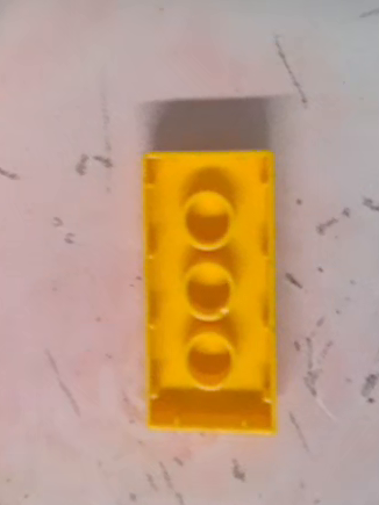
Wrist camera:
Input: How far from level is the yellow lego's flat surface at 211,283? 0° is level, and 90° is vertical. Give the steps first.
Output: Normal (right, down, forward): [-0.04, 0.18, -0.98]
Up: [-0.03, 0.16, -0.99]
Result: 1 deg
